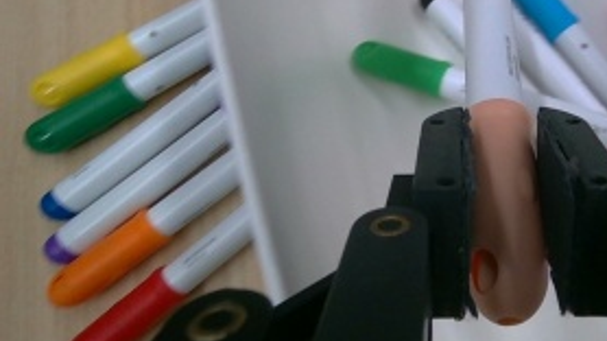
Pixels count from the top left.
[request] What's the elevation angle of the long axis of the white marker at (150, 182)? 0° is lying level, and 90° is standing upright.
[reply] 1 deg
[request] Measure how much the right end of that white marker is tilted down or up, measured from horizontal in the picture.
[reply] up by 36 deg
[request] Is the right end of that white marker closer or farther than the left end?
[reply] closer
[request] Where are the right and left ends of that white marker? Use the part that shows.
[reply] (232, 121) and (48, 256)
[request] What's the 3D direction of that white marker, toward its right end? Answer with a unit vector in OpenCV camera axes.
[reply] [0.77, -0.62, -0.12]
